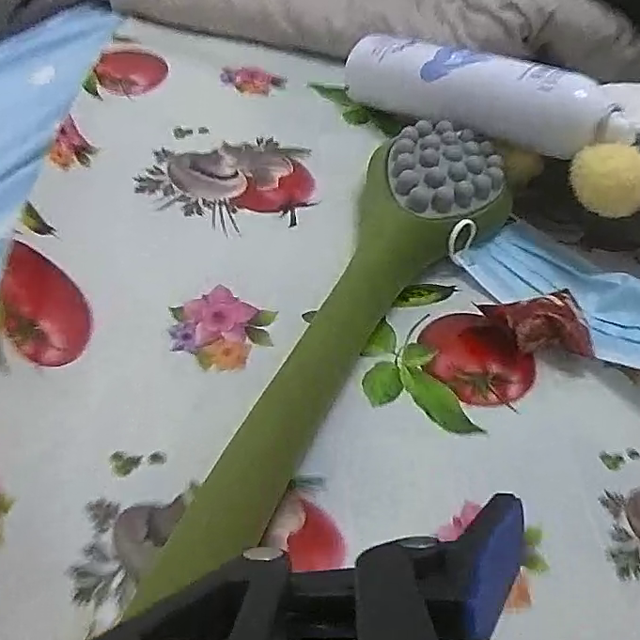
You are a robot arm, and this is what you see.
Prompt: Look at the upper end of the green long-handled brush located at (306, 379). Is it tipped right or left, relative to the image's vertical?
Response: right

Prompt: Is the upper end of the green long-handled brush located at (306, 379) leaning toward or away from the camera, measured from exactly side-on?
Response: away

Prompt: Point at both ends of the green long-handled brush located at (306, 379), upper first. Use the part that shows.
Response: (473, 131) and (169, 639)

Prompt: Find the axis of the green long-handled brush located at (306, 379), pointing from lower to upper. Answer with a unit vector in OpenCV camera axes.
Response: [0.43, -0.63, 0.65]

